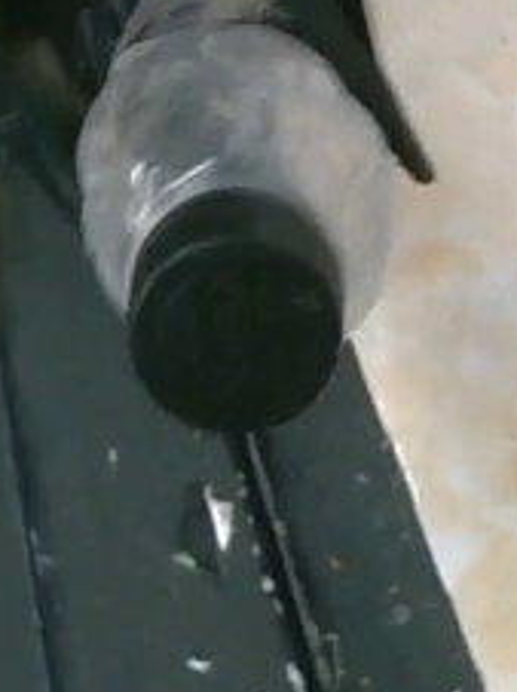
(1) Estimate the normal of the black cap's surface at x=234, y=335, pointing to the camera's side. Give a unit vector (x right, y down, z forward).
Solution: [0.01, 0.35, -0.93]
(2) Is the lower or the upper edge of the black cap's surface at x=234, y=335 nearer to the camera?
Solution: The upper edge.
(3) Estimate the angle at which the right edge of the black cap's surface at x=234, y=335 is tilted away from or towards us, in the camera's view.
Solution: Towards us by 1 degree.
